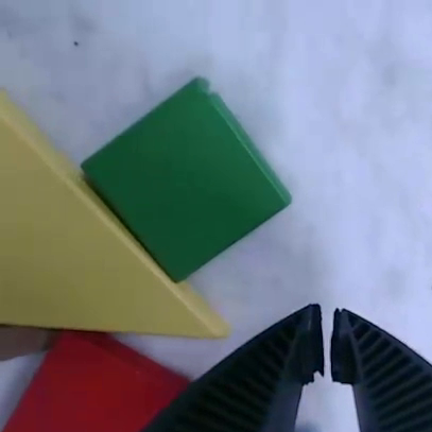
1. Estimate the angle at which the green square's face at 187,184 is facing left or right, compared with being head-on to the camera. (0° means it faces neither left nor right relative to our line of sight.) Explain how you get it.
Normal (right, down, forward): [-0.23, 0.15, -0.96]
Result: 16° left.
